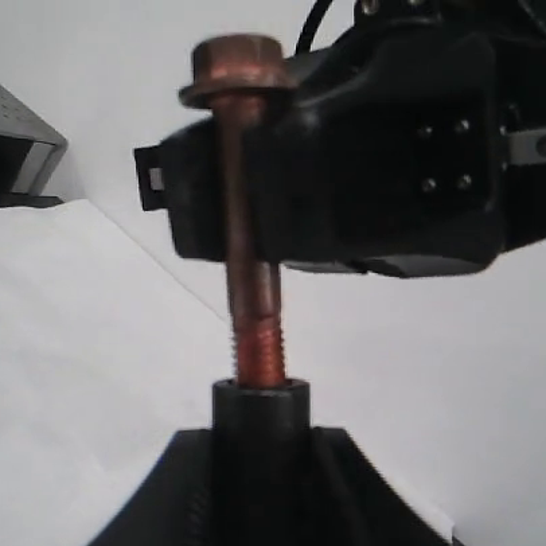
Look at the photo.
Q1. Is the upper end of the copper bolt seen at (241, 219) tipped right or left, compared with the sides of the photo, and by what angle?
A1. 7° left

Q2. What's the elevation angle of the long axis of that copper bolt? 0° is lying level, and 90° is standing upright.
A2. 48°

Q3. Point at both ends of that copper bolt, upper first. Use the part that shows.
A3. (220, 36) and (261, 388)

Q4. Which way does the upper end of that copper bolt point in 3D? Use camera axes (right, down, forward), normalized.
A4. (-0.11, -0.97, -0.20)

